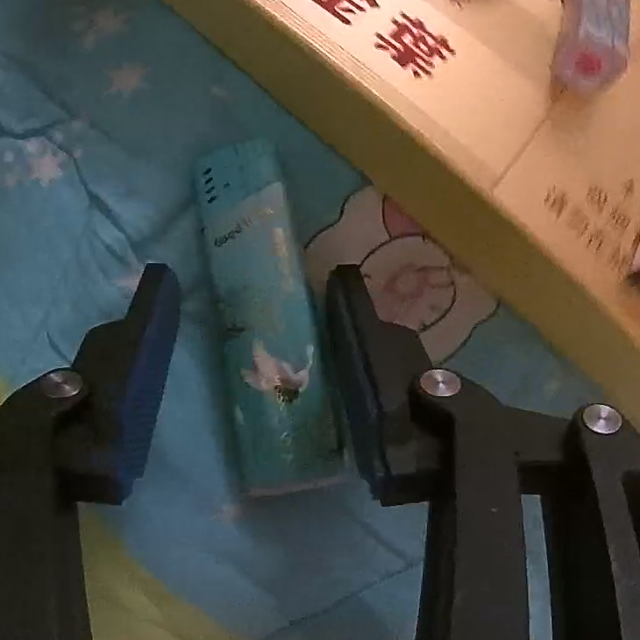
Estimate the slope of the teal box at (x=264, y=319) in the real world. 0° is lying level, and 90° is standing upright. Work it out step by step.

Ends: upper (x=232, y=144); lower (x=298, y=492)
Axis, lower to upper (right, down, forward): x=-0.21, y=-0.95, z=0.21
Up: x=0.11, y=-0.15, z=-0.98
Result: 5 degrees

